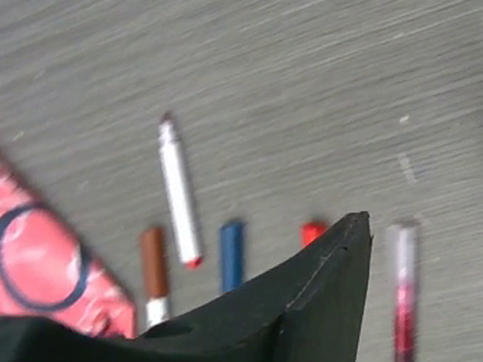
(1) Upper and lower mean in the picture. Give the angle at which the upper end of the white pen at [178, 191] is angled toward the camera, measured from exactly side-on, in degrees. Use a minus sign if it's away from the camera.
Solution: 3
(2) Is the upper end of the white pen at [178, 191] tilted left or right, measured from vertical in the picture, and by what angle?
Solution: Left by 11 degrees
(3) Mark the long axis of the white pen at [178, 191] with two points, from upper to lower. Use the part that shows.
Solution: [163, 113] and [192, 269]
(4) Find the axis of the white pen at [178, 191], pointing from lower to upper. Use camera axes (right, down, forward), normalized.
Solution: [-0.17, -0.98, -0.05]
